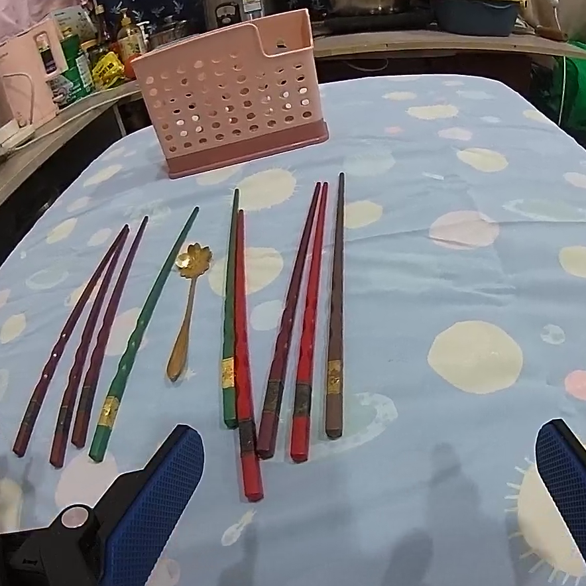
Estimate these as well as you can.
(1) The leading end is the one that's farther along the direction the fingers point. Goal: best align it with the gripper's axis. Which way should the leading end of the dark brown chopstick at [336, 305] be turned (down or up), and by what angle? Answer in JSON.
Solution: {"turn": "down", "degrees": 31}
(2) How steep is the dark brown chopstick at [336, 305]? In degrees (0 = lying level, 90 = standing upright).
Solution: 1 degree
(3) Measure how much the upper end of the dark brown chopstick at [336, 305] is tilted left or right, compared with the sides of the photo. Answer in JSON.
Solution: {"direction": "right", "degrees": 2}
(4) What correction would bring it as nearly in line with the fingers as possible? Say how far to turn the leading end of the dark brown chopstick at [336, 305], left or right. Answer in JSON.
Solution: {"turn": "right", "degrees": 3}
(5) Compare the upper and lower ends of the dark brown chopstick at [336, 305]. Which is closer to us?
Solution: lower
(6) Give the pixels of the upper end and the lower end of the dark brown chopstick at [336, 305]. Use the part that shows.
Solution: [341, 172] and [333, 439]
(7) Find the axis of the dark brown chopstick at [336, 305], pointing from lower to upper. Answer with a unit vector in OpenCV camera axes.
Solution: x=0.10, y=-0.68, z=0.73
